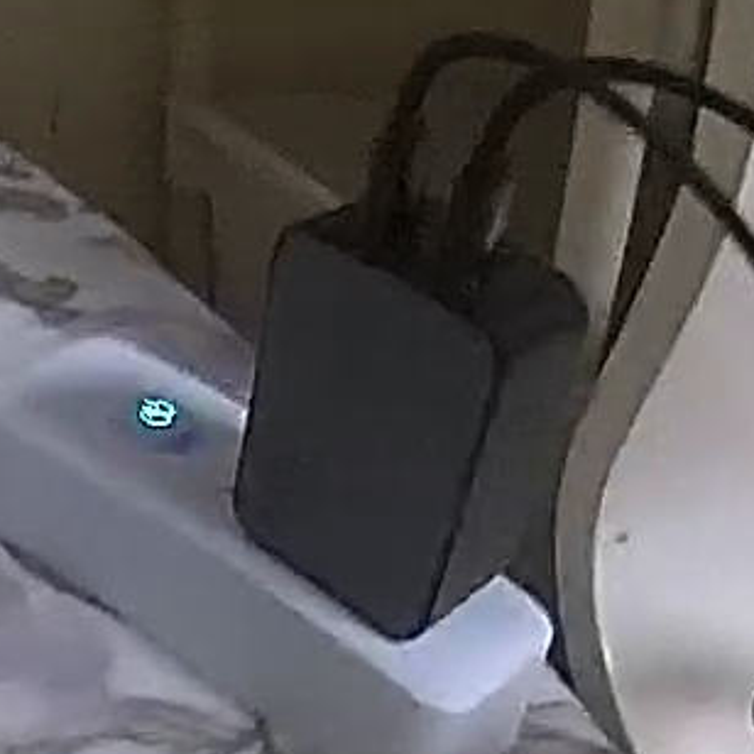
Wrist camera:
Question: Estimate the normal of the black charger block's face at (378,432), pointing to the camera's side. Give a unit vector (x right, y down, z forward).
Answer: (-0.48, 0.31, -0.82)

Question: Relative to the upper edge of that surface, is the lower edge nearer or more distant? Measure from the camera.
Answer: more distant

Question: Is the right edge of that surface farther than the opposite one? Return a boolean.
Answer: false

